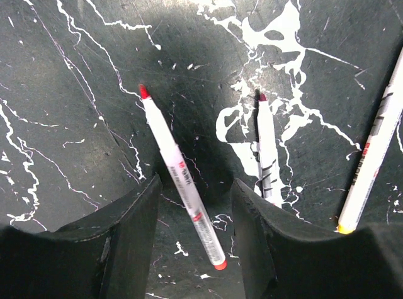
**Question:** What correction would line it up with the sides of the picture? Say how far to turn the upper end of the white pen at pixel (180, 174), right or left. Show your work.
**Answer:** Ends: upper (140, 84); lower (223, 269)
Result: turn it 24 degrees right

